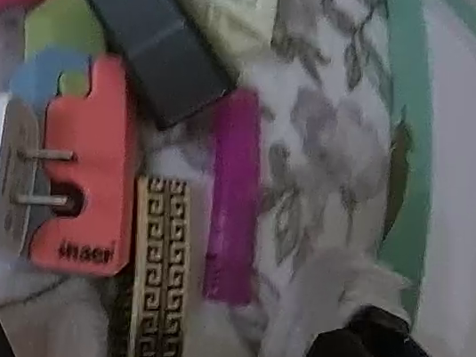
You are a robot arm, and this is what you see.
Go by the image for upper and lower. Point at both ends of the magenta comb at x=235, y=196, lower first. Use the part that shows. x=225, y=304 and x=236, y=89
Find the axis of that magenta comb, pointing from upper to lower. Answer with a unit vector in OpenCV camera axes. (-0.04, 0.95, -0.31)
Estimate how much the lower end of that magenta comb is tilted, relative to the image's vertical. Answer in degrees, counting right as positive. -3
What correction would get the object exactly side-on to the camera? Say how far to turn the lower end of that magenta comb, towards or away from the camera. Turn it 17° away from the camera
